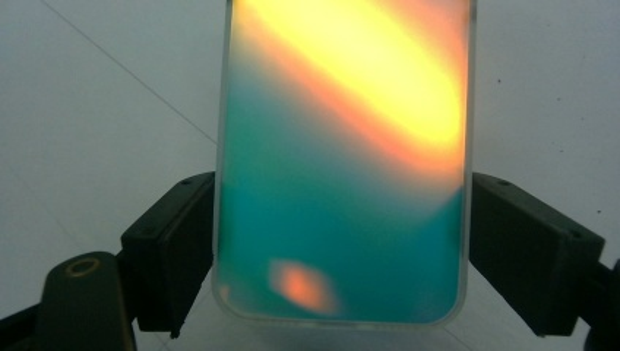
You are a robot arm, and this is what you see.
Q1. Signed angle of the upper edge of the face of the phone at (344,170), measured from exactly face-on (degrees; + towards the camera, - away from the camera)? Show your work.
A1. Normal (right, down, forward): [-0.06, -0.01, -1.00]
Result: -1

